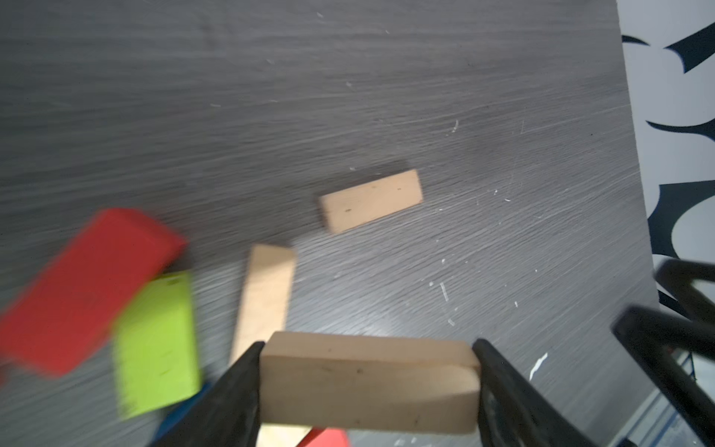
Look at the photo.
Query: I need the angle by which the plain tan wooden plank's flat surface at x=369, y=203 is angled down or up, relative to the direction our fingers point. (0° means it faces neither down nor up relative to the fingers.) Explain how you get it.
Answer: Normal (right, down, forward): [0.36, 0.02, -0.93]
Fingers: [0.02, -0.48, 0.88]
Result: Up by 28°
